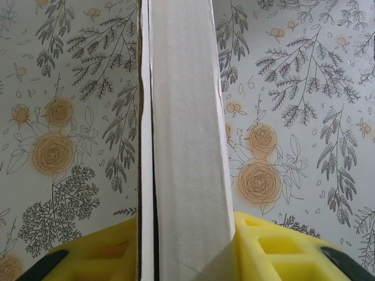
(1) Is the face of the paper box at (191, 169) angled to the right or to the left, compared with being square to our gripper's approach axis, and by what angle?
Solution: 6 degrees right.
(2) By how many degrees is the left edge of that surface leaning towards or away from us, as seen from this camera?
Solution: 4 degrees towards.
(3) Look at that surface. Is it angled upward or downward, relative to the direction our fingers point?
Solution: Up.
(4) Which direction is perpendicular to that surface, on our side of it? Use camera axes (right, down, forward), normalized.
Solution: (0.06, -0.21, -0.98)
